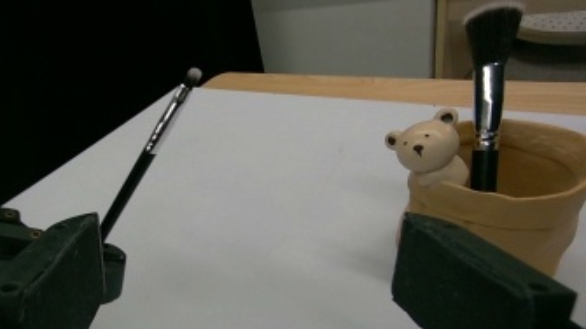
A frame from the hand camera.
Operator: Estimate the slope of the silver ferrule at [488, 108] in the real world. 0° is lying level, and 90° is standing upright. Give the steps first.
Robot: Ends: lower [486, 150]; upper [489, 64]
Axis, upper to lower (right, down, forward): x=0.01, y=1.00, z=-0.06
Up: x=-0.18, y=-0.81, z=-0.55
Result: 51°
